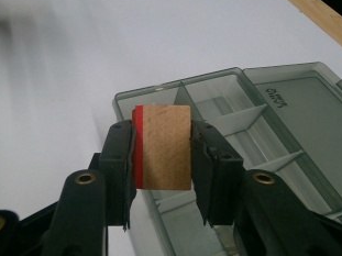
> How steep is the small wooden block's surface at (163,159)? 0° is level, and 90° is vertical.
34°
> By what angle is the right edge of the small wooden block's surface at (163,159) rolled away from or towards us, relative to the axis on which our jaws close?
3° towards us
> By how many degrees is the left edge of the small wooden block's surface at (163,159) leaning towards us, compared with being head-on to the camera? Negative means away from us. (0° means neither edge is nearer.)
3
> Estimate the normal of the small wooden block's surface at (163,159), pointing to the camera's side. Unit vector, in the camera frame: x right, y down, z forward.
(0.08, 0.03, -1.00)
